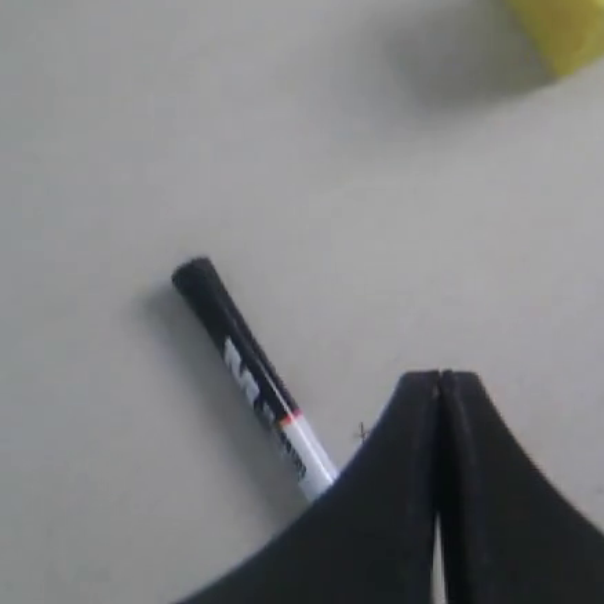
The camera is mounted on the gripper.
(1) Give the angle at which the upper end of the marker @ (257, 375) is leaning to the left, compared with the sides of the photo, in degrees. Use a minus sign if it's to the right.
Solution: 32
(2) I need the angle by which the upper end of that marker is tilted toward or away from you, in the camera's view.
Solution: 3 degrees away from me
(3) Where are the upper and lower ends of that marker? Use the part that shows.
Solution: (186, 263) and (327, 489)
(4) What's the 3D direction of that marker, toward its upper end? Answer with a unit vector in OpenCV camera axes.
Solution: x=-0.53, y=-0.84, z=0.11
